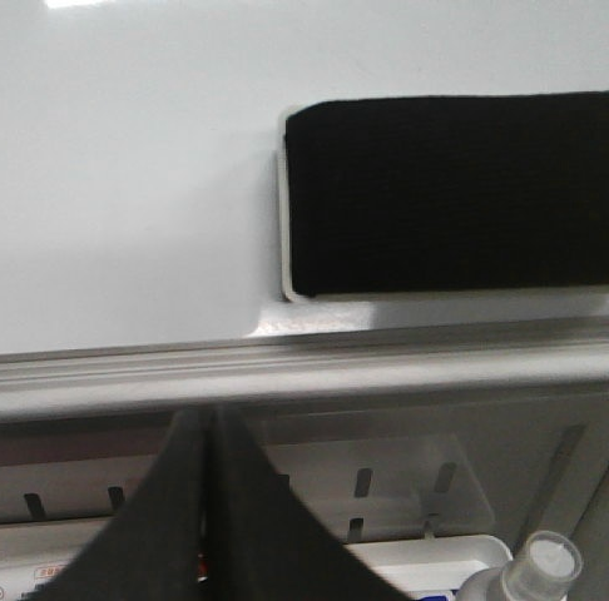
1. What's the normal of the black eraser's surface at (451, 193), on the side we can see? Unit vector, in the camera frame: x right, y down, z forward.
[0.12, -0.03, -0.99]
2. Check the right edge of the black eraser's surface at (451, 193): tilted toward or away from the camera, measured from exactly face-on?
Away.
